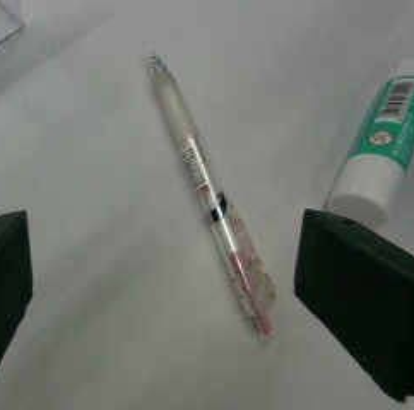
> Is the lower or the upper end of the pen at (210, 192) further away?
Upper.
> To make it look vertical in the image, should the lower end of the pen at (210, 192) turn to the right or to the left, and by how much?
Turn it left by 25°.
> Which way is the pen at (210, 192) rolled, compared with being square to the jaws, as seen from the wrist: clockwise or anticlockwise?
Anticlockwise.
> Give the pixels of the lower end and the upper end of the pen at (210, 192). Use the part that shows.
(274, 333) and (147, 56)
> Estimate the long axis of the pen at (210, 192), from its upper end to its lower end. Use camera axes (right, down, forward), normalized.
x=0.40, y=0.90, z=-0.16
